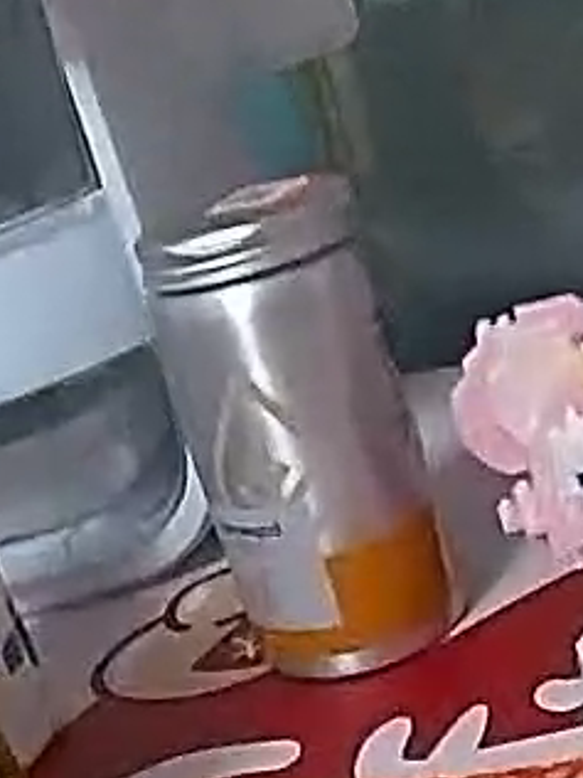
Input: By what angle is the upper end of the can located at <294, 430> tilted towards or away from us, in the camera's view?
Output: towards by 14 degrees
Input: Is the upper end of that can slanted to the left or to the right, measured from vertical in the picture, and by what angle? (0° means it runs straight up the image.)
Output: left by 18 degrees
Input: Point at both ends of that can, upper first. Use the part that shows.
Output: <218, 194> and <371, 670>
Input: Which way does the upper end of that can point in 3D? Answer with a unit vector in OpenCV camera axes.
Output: (-0.30, -0.93, -0.21)
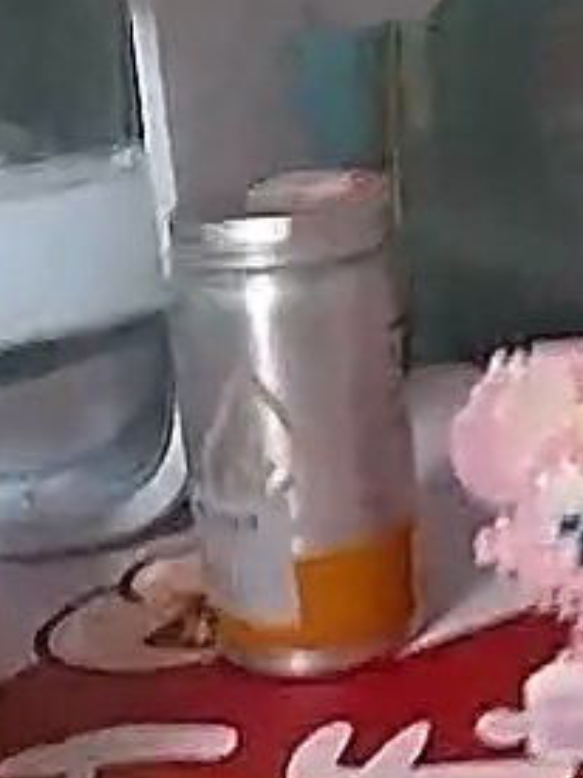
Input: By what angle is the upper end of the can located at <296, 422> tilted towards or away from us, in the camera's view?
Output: towards by 16 degrees
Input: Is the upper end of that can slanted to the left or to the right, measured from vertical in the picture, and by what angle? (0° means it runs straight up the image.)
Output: left by 5 degrees
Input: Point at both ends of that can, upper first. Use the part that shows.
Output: <278, 173> and <319, 673>
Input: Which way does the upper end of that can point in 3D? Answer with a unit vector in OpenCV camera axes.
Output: (-0.10, -0.96, -0.25)
